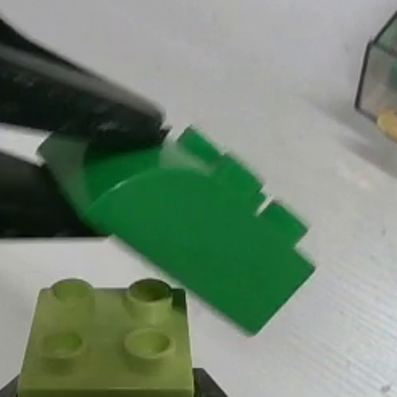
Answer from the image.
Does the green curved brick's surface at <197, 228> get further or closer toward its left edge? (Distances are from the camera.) closer
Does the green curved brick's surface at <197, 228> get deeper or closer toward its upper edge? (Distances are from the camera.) closer
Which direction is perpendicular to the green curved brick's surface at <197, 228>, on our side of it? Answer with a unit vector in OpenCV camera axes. (0.41, 0.33, -0.85)
